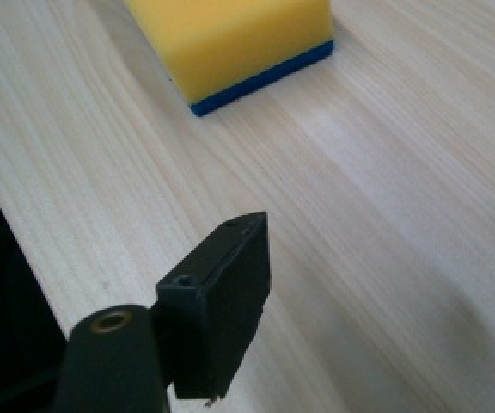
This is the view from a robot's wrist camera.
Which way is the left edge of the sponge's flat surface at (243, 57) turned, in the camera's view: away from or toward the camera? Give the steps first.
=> Normal (right, down, forward): [0.42, 0.75, -0.51]
Result: toward the camera
